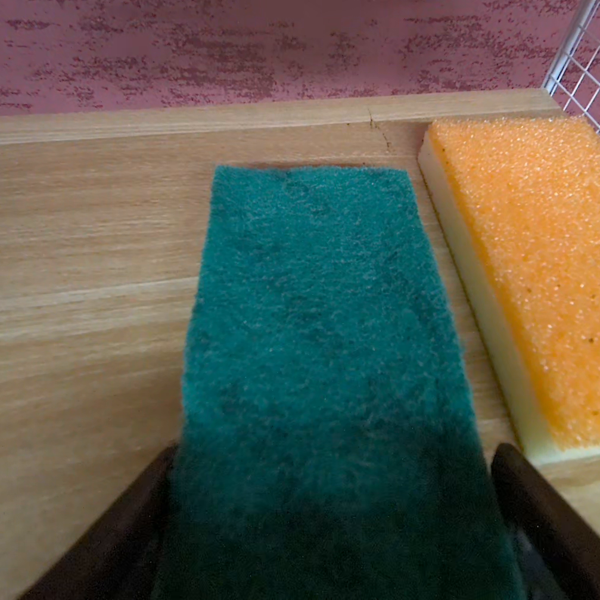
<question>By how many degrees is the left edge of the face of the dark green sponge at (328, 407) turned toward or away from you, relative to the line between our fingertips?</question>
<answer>toward me by 2 degrees</answer>
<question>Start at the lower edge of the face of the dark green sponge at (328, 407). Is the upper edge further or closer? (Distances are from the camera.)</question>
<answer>further</answer>
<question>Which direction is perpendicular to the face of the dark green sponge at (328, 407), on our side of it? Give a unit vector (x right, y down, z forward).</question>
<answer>[-0.02, -0.53, -0.85]</answer>
